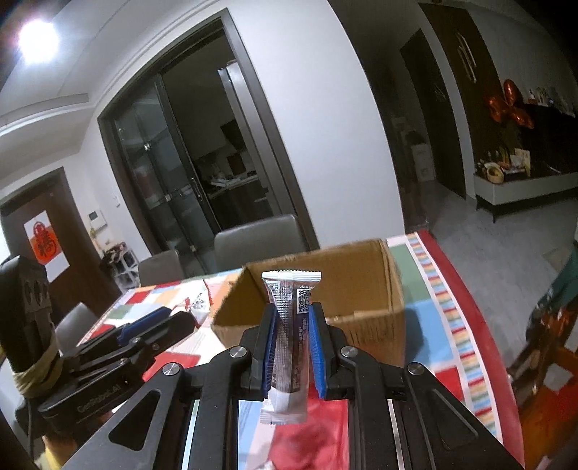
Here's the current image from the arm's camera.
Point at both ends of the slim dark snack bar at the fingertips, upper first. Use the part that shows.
(294, 269) and (288, 425)
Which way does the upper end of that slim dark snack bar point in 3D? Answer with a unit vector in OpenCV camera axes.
[0.04, -0.93, 0.38]
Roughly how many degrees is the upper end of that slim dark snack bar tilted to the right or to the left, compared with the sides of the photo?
2 deg right.
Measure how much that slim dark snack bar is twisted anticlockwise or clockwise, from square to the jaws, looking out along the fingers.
3 deg clockwise.
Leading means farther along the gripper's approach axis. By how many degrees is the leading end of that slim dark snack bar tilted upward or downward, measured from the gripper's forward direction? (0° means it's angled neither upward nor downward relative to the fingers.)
57 deg up.
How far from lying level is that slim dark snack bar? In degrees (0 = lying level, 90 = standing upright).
40 deg.
